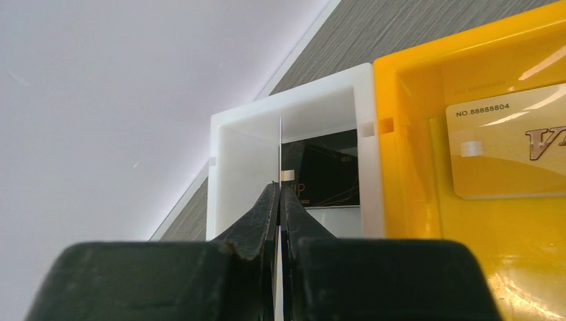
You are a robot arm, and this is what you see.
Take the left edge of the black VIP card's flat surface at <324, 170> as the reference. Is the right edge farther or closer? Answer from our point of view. closer
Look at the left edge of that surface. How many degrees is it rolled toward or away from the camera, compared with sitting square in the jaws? away by 34 degrees
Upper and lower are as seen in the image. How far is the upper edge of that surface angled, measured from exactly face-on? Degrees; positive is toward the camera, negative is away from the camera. -6
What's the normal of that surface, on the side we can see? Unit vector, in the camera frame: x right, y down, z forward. [-0.56, -0.13, -0.82]
